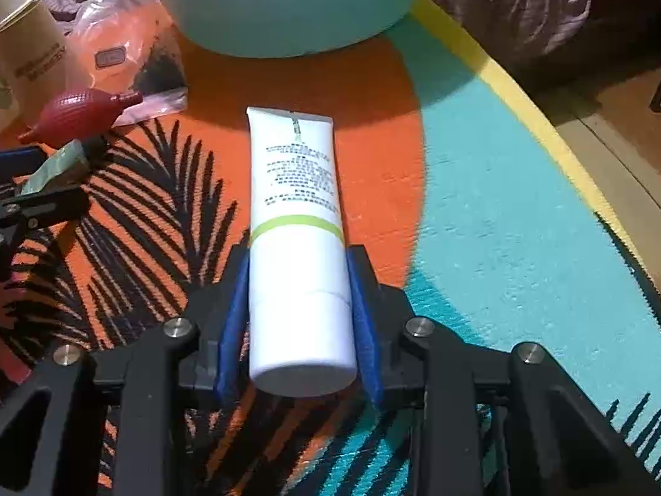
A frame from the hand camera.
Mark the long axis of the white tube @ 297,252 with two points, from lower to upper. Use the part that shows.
301,397 and 294,105
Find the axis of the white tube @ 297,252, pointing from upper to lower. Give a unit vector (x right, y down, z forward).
(0.08, 0.76, -0.65)
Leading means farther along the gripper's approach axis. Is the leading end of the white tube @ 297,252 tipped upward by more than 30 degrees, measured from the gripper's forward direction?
Nope.
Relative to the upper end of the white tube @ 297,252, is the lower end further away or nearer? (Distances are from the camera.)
Nearer.
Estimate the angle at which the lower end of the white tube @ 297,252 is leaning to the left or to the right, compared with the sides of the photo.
1 degree right.
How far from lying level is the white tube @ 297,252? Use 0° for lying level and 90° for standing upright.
10 degrees.
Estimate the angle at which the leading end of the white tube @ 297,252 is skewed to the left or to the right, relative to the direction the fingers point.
1 degree left.
